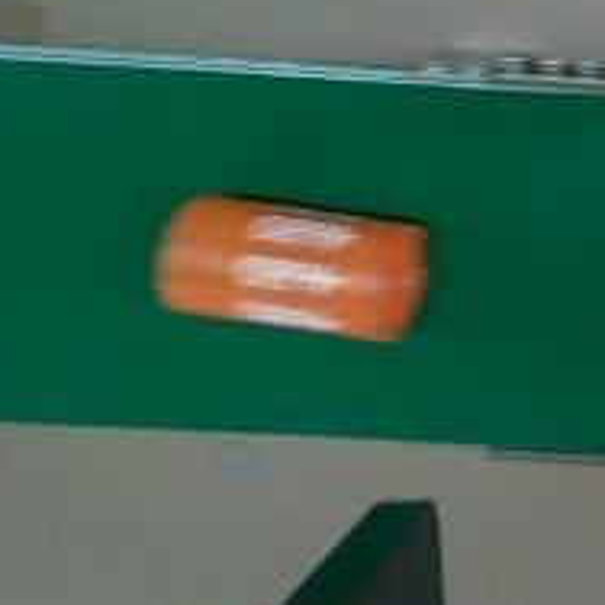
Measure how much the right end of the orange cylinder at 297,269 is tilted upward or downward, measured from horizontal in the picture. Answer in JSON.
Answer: {"direction": "down", "degrees": 9}
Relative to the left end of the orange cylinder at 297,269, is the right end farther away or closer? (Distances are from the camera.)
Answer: closer
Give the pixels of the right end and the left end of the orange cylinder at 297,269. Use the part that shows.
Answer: 425,288 and 159,248
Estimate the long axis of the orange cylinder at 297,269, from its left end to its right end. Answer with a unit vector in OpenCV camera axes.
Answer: x=0.90, y=0.18, z=-0.40
